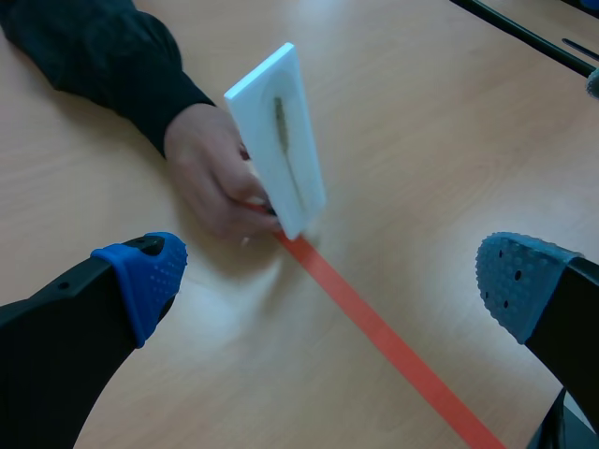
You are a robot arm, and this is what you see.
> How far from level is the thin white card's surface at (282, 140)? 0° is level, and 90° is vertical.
73 degrees.
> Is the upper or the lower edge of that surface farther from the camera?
Lower.
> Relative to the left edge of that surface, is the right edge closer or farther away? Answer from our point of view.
Farther away.
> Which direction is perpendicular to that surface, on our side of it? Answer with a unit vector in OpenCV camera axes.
(0.75, 0.41, -0.51)
